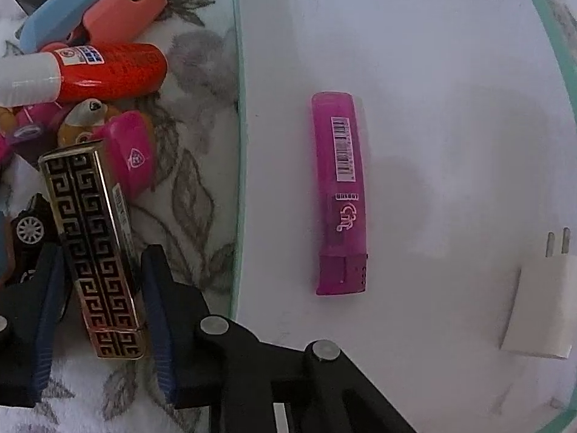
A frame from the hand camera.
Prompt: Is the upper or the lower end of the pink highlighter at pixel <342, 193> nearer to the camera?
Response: lower

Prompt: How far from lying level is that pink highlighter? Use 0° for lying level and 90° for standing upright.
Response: 1 deg

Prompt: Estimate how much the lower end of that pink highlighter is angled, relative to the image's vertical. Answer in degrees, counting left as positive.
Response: -3

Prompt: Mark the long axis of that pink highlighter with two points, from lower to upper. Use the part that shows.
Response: <341, 295> and <330, 90>

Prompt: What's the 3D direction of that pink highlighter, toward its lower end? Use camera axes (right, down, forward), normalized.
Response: x=0.02, y=0.99, z=-0.16

